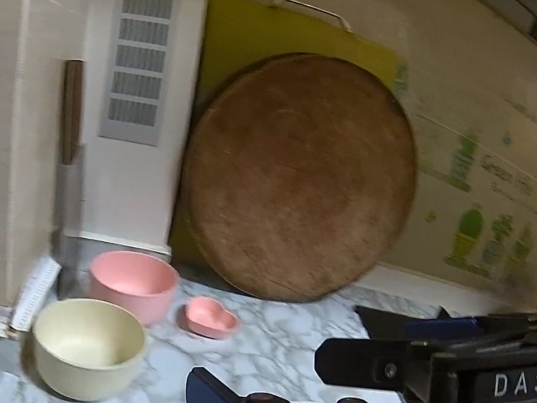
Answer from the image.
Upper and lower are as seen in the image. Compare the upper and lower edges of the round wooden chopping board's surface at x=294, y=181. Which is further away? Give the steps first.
Normal (right, down, forward): [0.30, 0.38, -0.88]
Result: The lower edge.
